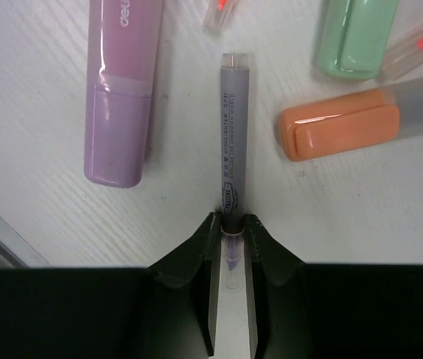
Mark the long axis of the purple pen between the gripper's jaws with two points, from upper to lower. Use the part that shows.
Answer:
(x=235, y=54) and (x=231, y=292)
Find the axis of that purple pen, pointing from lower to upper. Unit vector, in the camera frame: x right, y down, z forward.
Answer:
x=-0.02, y=-0.88, z=-0.47
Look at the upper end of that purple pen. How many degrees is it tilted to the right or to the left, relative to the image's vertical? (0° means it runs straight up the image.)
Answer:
1° right
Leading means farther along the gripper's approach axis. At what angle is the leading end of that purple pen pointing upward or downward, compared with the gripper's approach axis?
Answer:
69° up
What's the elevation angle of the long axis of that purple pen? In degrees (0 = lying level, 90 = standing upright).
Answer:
2°
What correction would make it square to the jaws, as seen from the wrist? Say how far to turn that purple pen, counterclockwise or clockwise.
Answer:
Turn it 2° CCW
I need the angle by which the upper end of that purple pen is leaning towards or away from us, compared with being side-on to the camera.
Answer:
32° towards
